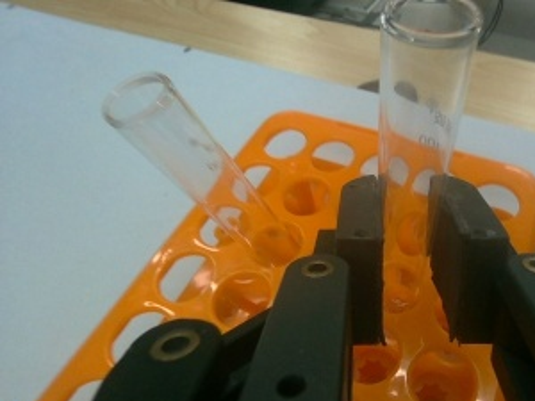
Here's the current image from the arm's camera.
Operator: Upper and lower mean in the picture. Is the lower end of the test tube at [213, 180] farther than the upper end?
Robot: Yes
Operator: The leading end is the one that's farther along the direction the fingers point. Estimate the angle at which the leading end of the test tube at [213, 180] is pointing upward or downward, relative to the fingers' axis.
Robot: Downward by 46 degrees
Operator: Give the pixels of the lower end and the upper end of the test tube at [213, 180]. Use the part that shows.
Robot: [291, 259] and [119, 85]
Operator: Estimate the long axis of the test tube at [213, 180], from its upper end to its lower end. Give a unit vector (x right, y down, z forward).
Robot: (0.40, 0.50, 0.77)
